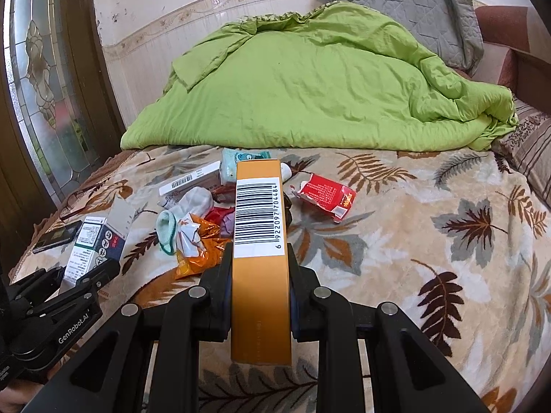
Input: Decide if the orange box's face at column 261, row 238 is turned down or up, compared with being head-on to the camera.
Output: Up.
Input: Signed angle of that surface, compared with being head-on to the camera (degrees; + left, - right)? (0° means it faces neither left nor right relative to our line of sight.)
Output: 4
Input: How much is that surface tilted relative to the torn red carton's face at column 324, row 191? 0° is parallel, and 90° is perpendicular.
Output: 19°.
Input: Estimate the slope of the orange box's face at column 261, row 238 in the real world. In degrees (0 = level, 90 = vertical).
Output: 23°.
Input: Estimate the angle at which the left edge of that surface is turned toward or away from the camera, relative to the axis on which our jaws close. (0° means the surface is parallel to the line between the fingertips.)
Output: 5° away.
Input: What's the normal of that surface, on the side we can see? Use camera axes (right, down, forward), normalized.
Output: [-0.01, -0.50, -0.87]
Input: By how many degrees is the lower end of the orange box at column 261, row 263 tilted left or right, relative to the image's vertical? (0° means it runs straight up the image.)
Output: 1° right.
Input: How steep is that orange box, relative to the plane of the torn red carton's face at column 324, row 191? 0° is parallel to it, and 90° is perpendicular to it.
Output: 5°.
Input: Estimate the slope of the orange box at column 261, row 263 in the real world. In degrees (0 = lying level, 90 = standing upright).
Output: 24°.
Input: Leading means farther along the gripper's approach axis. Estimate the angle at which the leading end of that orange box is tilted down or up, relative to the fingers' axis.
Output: 43° up.
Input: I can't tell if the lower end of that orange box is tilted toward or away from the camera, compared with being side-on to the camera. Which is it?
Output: Toward.
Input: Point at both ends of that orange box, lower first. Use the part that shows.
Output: column 262, row 366 and column 258, row 159
